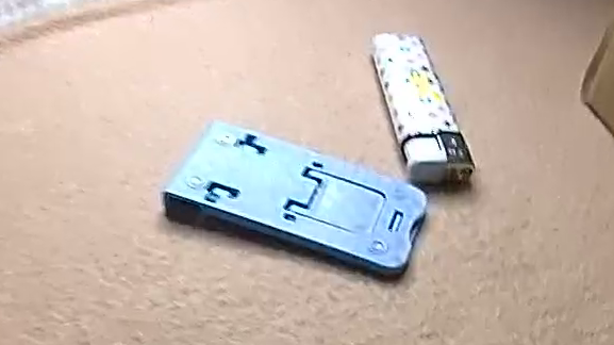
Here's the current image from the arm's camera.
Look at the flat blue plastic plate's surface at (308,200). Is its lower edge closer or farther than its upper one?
Closer
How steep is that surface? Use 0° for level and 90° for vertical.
4 degrees
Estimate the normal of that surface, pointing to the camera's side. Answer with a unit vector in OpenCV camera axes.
x=0.12, y=-0.70, z=-0.70
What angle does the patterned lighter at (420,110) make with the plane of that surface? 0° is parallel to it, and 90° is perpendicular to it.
2 degrees
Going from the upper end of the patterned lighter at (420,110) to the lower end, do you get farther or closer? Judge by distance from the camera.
Closer
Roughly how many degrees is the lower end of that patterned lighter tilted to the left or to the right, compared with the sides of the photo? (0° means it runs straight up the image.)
19 degrees right
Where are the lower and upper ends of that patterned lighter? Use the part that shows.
(447,192) and (391,29)
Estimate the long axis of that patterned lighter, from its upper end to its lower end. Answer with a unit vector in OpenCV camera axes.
x=0.10, y=0.69, z=-0.72
